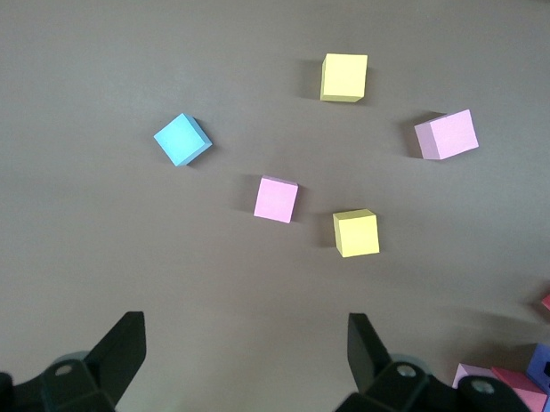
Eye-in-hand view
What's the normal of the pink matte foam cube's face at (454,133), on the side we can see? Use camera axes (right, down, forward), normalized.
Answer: (-0.02, 0.16, -0.99)
